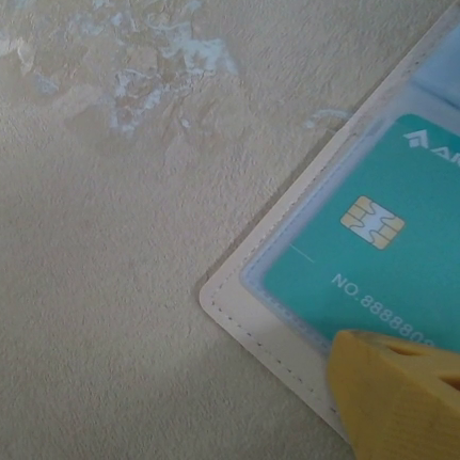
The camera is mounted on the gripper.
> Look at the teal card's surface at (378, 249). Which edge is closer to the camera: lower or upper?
lower
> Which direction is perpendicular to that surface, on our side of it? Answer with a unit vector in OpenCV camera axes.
x=-0.15, y=-0.17, z=-0.97
